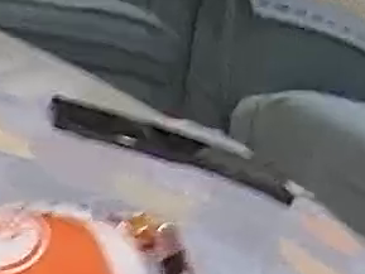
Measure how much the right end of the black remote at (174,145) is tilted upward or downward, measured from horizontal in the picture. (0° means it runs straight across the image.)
downward by 18°
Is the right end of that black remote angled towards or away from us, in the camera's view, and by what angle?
away from us by 18°
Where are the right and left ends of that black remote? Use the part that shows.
(295,189) and (49,111)
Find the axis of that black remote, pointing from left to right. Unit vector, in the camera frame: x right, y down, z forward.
(0.92, 0.23, 0.31)
